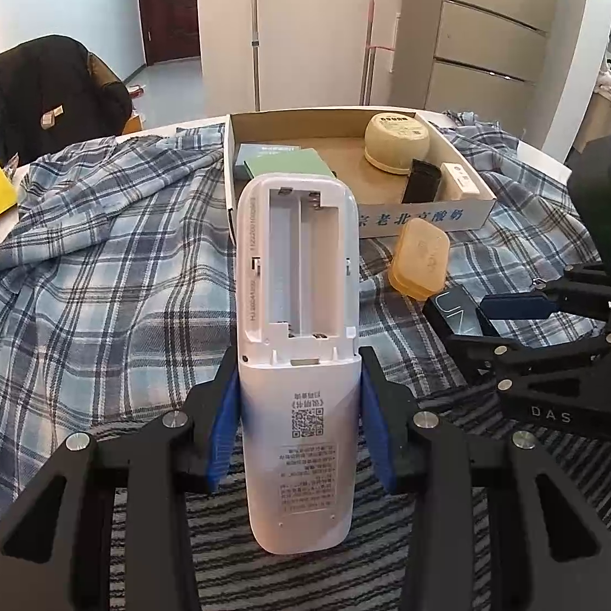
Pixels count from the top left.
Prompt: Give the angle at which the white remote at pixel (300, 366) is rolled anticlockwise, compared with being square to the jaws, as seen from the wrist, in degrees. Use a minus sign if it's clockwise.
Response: 1

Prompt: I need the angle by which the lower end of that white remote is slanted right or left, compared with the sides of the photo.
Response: 1° right

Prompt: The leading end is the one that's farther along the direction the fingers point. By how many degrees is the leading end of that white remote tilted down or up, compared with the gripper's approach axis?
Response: 63° up

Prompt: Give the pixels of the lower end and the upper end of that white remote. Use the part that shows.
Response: (302, 555) and (298, 172)

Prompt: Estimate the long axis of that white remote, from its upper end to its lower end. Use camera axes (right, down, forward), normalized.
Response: x=0.01, y=1.00, z=-0.09

